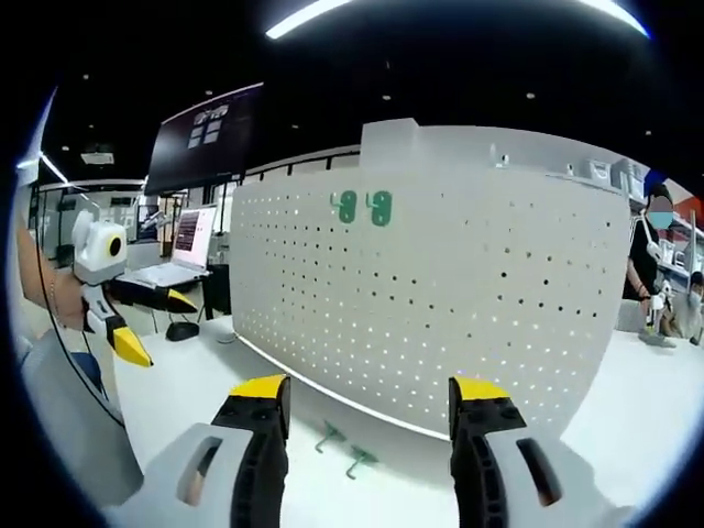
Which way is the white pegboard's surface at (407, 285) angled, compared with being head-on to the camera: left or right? Left.
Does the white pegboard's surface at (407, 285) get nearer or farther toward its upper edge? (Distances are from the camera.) Nearer.
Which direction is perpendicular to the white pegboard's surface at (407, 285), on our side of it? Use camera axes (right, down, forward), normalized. (-0.55, 0.08, -0.83)
